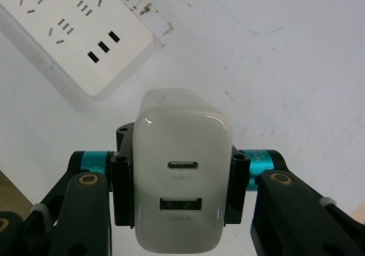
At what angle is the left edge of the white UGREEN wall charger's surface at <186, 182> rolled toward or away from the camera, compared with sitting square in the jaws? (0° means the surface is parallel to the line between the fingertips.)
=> 2° away.
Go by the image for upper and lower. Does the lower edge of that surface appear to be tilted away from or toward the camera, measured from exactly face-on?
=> Away.
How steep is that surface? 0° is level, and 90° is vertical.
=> 15°.
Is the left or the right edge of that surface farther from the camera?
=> Right.
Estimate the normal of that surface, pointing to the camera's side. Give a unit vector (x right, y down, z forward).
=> x=0.13, y=0.27, z=-0.95
